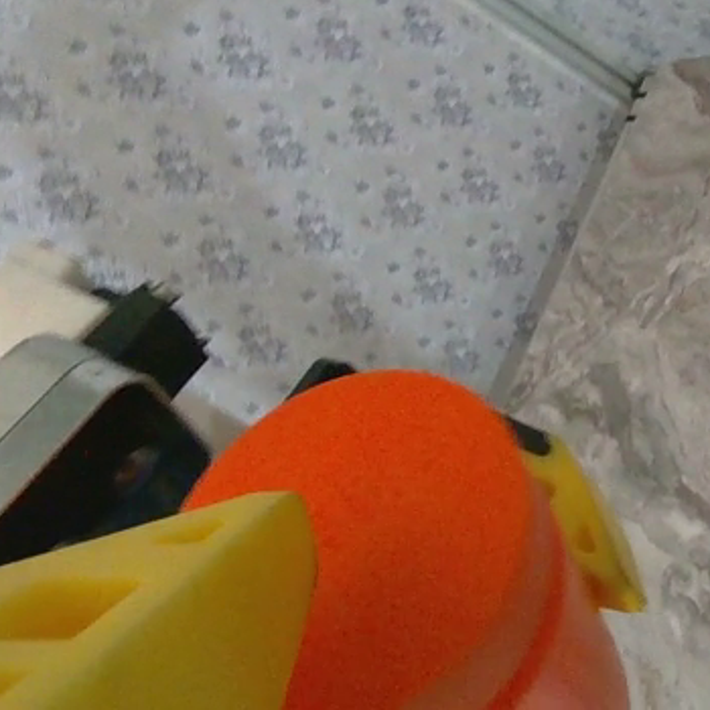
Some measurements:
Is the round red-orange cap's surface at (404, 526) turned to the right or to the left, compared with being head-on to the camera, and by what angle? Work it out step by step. Normal (right, down, forward): x=-0.33, y=-0.53, z=-0.78
Result: 19 degrees to the left.
